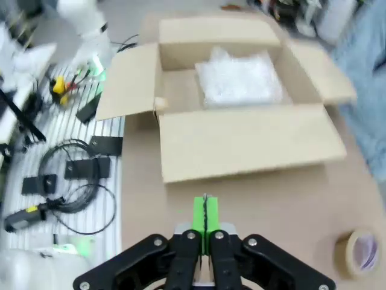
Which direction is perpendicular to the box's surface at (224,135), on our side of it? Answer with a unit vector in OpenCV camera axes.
[-0.01, -0.53, -0.85]
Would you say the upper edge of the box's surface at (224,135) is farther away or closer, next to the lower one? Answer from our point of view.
farther away
